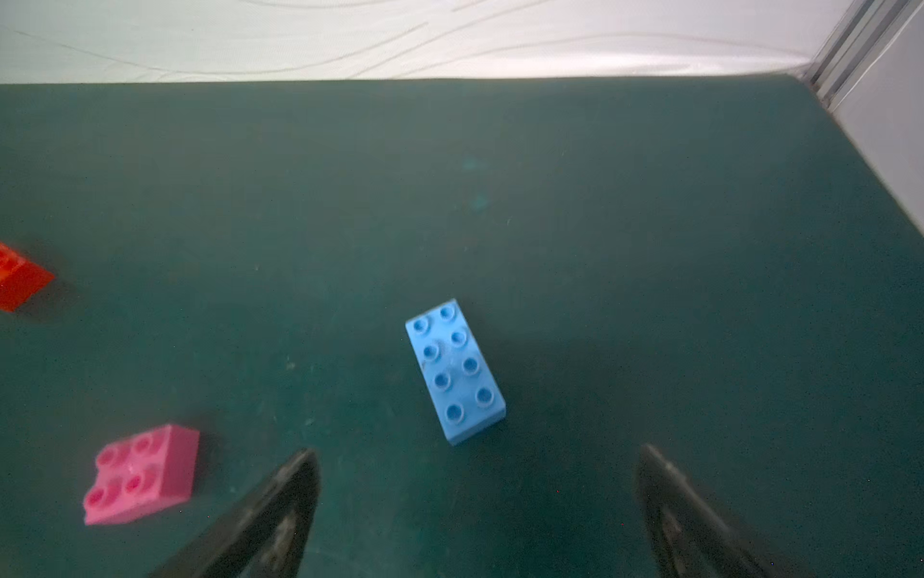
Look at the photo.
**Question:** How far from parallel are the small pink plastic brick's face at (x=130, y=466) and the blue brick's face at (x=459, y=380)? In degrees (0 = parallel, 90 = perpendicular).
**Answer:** 5°

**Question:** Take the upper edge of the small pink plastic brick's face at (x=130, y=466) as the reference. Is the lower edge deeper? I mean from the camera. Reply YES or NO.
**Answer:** NO

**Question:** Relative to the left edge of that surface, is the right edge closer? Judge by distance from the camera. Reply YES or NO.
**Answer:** YES

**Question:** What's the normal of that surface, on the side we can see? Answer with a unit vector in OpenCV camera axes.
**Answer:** [-0.13, -0.44, -0.89]

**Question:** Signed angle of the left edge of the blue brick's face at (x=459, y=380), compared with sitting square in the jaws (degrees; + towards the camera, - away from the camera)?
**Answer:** -5

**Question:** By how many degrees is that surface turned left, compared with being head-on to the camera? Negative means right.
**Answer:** 6

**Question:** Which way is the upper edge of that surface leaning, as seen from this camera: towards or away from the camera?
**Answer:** away

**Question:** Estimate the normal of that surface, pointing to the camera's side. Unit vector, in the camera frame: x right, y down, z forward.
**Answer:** [-0.10, -0.52, -0.85]

